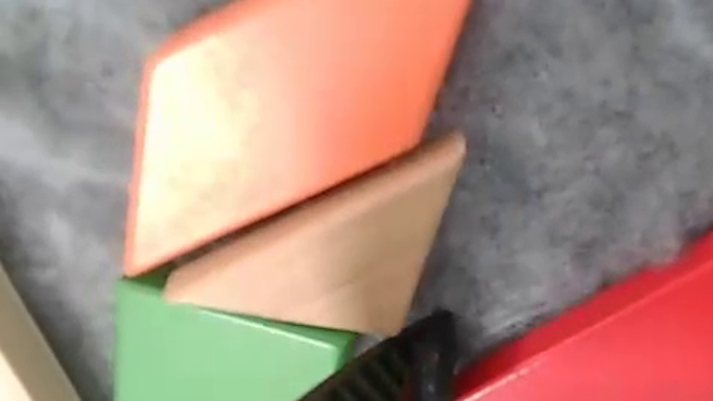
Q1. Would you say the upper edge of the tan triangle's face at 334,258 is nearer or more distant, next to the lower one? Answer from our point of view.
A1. Nearer

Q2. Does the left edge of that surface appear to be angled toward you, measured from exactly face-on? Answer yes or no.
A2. No

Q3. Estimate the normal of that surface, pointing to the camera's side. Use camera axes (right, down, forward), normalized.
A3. (-0.10, 0.51, -0.86)

